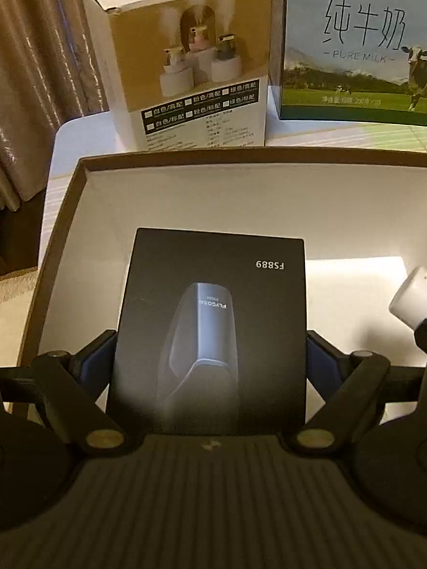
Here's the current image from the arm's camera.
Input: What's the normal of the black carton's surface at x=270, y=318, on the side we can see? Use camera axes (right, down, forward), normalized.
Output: x=0.00, y=-0.35, z=-0.94
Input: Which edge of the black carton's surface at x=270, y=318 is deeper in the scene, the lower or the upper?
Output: Upper
